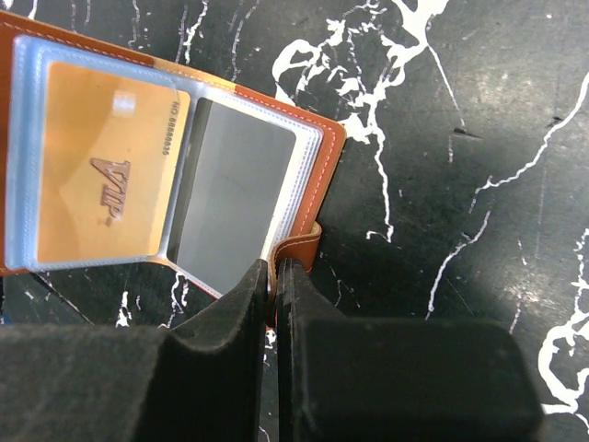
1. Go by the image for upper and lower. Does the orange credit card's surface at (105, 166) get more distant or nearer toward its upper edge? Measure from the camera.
nearer
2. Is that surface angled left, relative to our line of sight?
no
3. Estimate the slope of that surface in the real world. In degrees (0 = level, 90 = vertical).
78 degrees
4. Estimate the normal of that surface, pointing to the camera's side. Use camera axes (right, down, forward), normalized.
[0.73, 0.41, -0.54]
